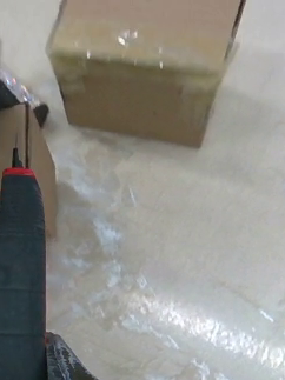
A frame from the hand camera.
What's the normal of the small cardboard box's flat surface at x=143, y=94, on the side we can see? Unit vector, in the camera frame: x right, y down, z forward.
x=-0.23, y=0.91, z=-0.34
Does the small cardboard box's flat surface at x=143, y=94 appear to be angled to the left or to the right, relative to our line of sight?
Left.
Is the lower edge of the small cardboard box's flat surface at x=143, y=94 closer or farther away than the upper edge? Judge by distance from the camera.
Farther away.
